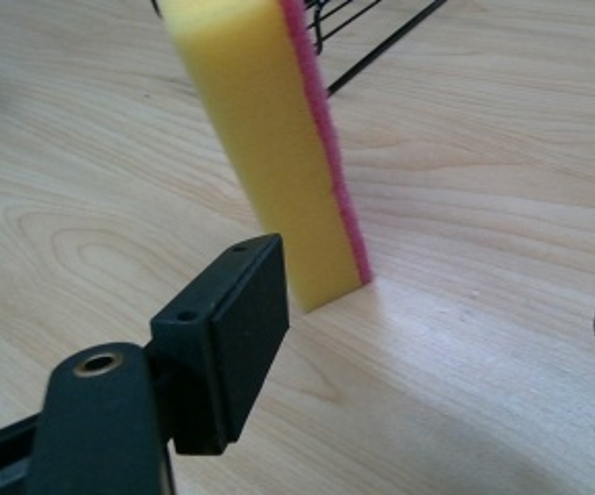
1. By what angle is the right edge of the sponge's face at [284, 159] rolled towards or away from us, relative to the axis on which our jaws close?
26 deg away
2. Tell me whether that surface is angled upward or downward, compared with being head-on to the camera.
down
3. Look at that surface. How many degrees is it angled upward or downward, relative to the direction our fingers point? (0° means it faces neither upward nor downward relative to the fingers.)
29 deg down
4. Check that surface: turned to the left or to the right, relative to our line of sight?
right
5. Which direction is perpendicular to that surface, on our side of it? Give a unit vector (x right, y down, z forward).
[0.28, 0.66, -0.70]
